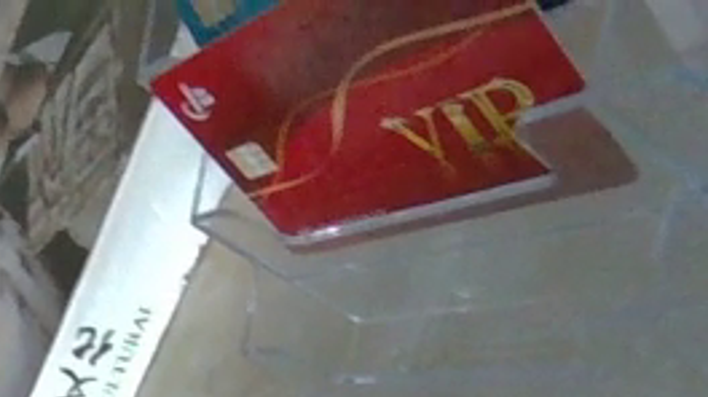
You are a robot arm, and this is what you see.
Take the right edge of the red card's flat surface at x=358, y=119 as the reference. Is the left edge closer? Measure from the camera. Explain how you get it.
Normal (right, down, forward): [-0.54, 0.65, -0.53]
Result: No.

